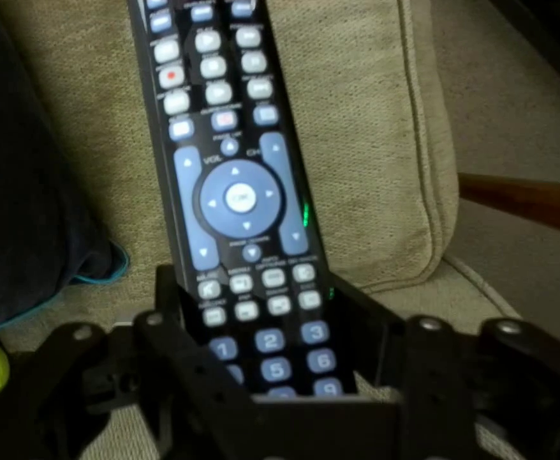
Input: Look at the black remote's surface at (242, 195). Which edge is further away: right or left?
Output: The right edge
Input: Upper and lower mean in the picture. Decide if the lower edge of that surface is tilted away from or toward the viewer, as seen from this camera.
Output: Toward the viewer
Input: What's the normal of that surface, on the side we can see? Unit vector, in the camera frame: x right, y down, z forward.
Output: [0.23, -0.11, -0.97]
